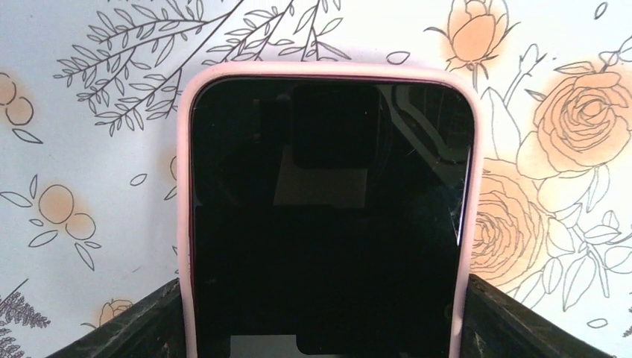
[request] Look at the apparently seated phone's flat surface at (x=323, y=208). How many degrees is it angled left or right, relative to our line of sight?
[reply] 1 deg right
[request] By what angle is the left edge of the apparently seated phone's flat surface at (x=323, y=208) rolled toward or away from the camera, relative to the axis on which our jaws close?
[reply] 1 deg toward
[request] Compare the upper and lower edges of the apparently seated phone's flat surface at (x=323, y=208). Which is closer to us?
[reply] upper
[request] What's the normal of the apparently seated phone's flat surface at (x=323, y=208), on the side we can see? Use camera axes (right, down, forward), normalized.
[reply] (0.00, 0.14, -0.99)
